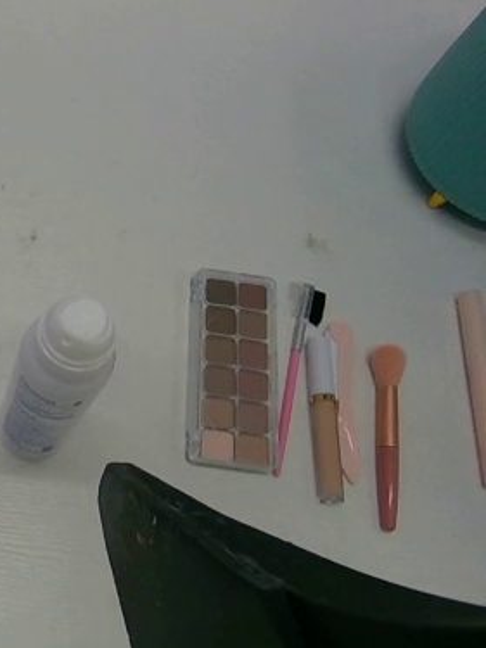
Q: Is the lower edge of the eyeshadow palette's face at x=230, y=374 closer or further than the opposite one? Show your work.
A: Normal (right, down, forward): x=0.37, y=-0.41, z=-0.83
Result: closer
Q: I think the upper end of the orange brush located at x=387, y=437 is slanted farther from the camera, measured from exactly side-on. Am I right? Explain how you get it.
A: Ends: upper x=387, y=344; lower x=387, y=530
Axis, lower to upper (right, down, forward): x=0.04, y=-0.89, z=0.46
Result: yep
